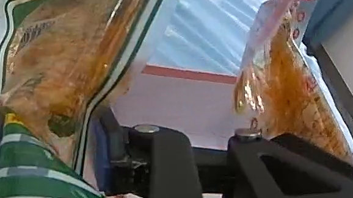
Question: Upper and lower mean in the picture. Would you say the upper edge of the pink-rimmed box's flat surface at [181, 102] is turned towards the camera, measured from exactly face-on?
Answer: yes

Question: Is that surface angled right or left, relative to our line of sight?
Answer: right

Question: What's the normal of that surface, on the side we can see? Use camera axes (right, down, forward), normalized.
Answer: [0.35, 0.77, -0.52]

